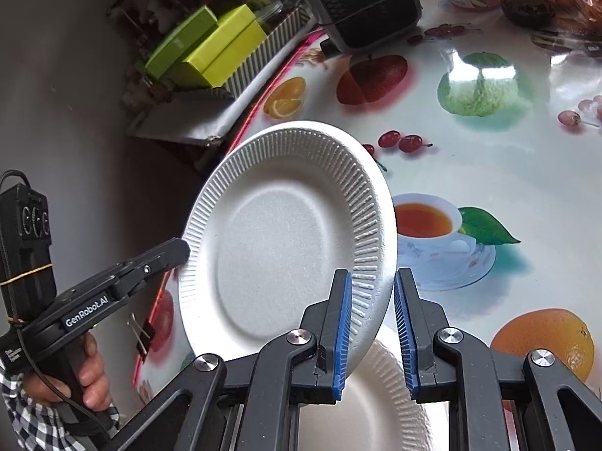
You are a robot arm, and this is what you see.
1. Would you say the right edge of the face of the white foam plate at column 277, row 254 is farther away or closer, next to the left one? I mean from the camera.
closer
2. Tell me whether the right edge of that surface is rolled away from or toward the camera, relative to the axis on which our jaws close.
toward
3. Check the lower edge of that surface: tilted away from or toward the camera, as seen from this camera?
toward
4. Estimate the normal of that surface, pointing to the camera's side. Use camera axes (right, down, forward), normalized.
(-0.60, -0.26, -0.76)
